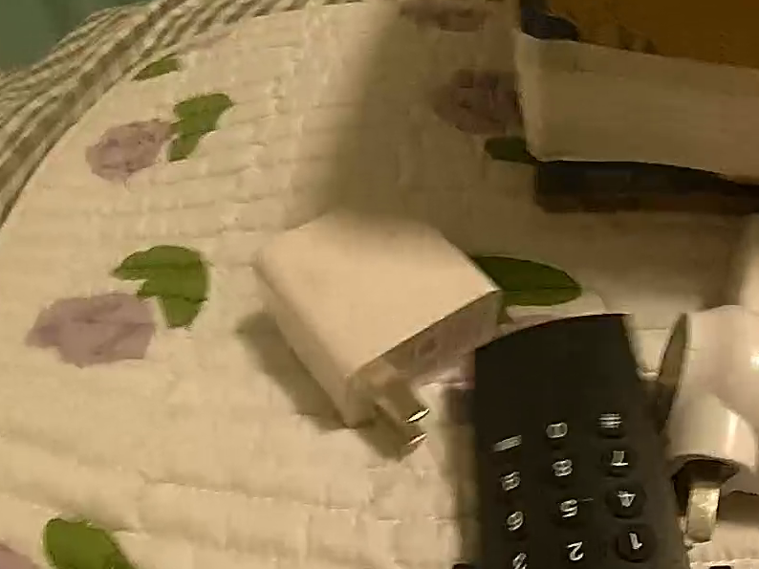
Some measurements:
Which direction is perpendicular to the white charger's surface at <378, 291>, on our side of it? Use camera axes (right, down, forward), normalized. (-0.02, -0.66, -0.75)
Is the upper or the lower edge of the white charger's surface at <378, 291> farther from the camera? upper
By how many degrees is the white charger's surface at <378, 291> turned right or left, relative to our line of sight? left by 2 deg
